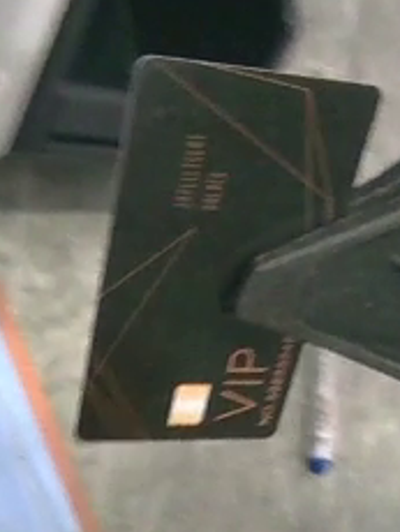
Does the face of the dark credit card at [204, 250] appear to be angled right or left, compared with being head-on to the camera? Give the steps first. Normal (right, down, forward): (0.33, 0.36, -0.87)
Result: Right.
